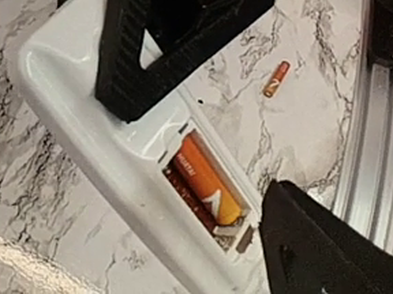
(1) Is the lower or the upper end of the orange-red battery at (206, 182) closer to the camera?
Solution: upper
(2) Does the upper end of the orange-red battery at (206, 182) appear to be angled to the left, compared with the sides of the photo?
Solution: yes
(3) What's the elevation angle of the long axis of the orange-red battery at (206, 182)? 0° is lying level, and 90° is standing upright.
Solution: 40 degrees
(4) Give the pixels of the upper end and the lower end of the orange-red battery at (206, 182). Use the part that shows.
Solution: (177, 142) and (235, 222)
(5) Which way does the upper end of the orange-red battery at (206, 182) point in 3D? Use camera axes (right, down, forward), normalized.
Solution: [-0.51, -0.72, -0.47]
